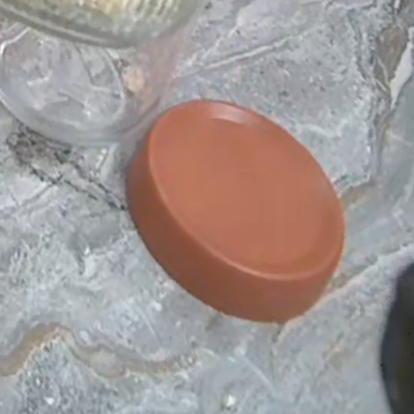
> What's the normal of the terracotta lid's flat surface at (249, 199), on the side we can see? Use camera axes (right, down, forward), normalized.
[0.36, -0.57, -0.73]
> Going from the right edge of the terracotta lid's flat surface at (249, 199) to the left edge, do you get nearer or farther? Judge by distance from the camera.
nearer
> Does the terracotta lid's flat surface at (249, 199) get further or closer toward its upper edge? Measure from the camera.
further
